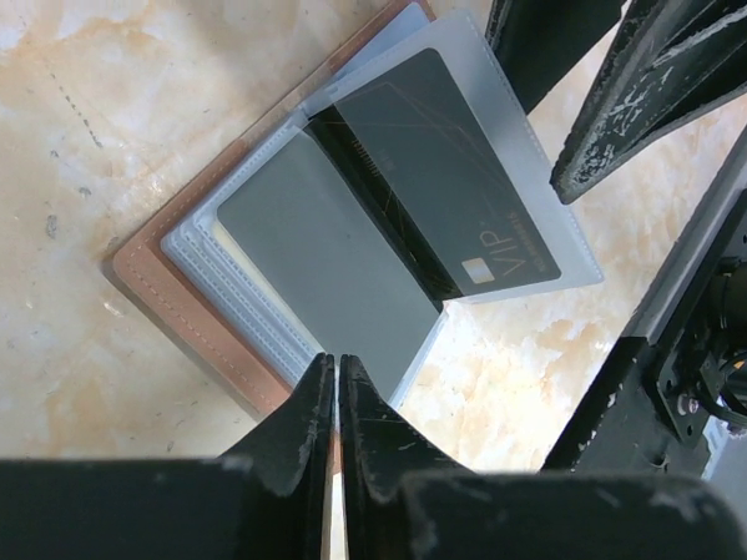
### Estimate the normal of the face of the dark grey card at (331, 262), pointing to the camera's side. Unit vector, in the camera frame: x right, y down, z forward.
x=0.66, y=-0.09, z=-0.74

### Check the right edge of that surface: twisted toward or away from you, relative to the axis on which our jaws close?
away

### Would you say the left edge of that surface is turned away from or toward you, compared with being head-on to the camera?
toward

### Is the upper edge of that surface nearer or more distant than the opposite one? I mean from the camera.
more distant

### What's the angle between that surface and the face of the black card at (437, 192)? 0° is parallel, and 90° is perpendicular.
77 deg

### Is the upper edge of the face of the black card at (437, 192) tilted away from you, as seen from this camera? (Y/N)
N

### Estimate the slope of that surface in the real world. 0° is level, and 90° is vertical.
71 deg

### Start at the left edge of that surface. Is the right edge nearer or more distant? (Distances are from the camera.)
nearer

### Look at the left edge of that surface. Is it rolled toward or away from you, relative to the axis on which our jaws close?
away

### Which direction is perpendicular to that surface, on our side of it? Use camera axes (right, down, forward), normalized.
x=-0.35, y=0.64, z=-0.69

